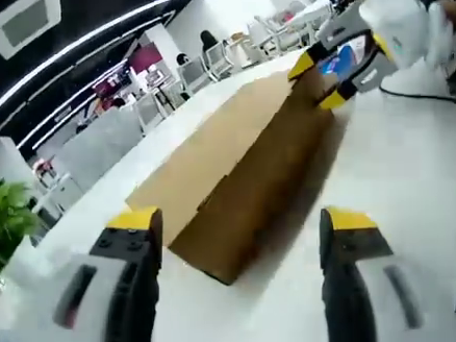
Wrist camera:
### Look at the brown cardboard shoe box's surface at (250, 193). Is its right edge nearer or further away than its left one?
Further away.

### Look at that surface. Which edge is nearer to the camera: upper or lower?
Upper.

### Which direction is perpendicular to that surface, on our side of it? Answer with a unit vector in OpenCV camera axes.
x=0.65, y=0.15, z=-0.75

